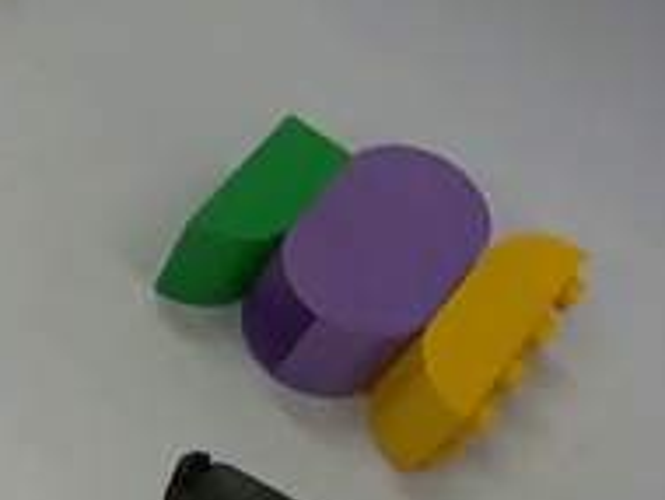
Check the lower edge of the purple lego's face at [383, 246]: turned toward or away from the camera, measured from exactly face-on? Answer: toward
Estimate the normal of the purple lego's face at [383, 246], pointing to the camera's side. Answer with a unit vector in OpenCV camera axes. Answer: x=0.35, y=-0.54, z=-0.77
